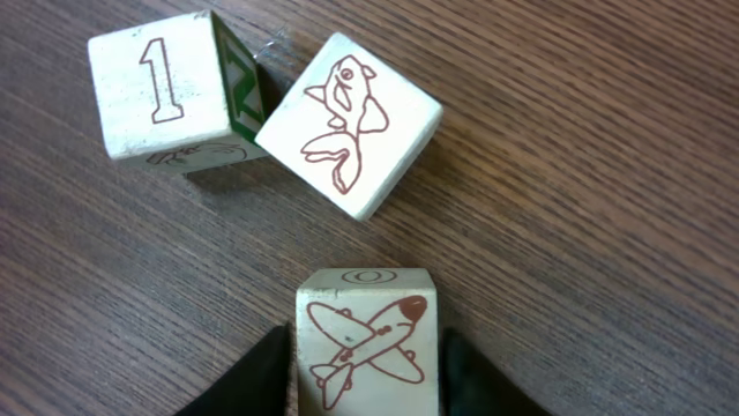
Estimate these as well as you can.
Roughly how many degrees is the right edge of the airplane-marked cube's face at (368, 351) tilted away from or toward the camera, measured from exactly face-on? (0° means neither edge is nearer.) 2 deg toward
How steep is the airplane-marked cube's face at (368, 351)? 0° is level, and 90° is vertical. 1 deg
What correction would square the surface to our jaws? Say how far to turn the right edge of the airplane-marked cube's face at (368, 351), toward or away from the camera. Turn it 2 deg away from the camera
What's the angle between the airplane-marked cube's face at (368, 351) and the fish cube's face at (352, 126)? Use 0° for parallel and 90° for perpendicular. 1 deg
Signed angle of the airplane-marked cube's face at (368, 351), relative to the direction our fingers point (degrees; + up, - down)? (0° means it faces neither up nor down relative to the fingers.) 25
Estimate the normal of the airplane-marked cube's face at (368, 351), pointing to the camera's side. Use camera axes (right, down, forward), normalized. (-0.04, -0.01, -1.00)
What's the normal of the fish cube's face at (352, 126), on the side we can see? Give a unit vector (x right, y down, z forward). (-0.06, -0.02, -1.00)
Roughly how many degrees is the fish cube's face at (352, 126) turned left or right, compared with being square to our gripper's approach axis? 4 deg left
